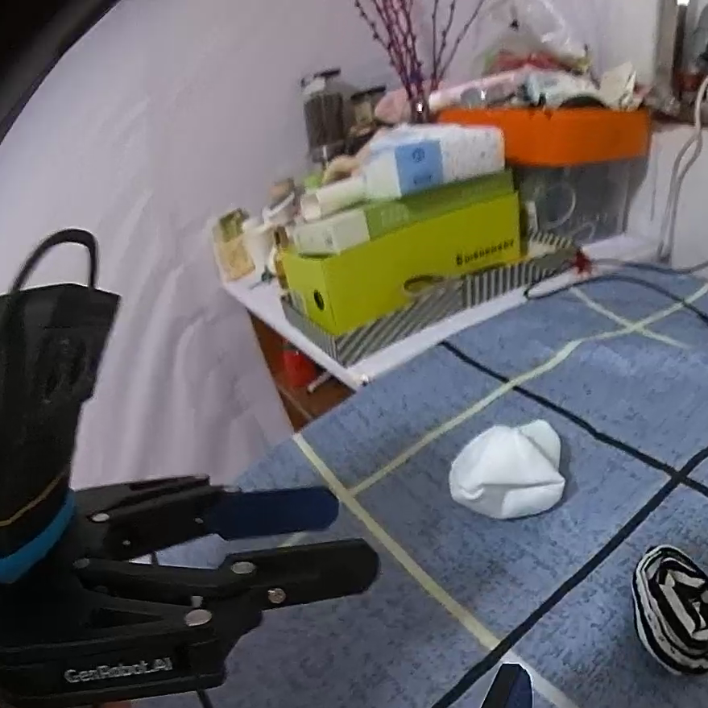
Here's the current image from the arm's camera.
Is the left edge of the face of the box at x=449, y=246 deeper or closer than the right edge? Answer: closer
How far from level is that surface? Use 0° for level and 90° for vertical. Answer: 89 degrees
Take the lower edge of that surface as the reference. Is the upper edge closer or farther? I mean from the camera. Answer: closer
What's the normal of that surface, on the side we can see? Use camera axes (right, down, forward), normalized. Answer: (0.49, 0.27, -0.83)
